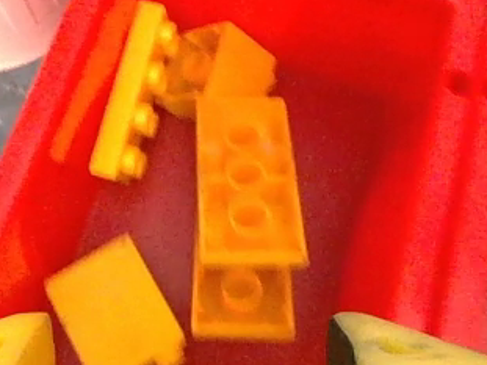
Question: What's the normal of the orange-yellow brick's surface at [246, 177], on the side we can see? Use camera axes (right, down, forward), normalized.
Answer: [0.09, -0.43, -0.90]

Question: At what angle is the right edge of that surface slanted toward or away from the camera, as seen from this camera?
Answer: Away by 6 deg

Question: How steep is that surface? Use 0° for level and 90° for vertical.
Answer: 11 deg

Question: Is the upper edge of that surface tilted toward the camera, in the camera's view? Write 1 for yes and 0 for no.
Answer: 0

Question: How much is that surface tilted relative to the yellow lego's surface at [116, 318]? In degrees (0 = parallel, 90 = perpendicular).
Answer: 14 deg

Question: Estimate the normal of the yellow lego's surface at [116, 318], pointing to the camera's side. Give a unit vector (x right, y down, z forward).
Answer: [0.08, -0.19, -0.98]

